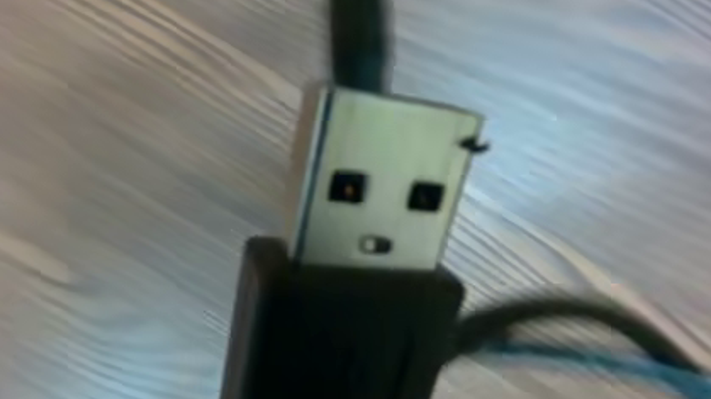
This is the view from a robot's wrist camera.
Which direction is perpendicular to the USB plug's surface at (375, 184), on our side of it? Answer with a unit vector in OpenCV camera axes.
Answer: x=0.29, y=0.13, z=-0.95
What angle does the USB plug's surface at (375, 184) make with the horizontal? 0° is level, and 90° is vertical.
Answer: 16 degrees.
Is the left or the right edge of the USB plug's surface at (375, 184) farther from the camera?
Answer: The right edge.
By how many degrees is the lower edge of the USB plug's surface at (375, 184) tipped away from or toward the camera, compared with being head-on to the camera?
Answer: 7 degrees away from the camera.
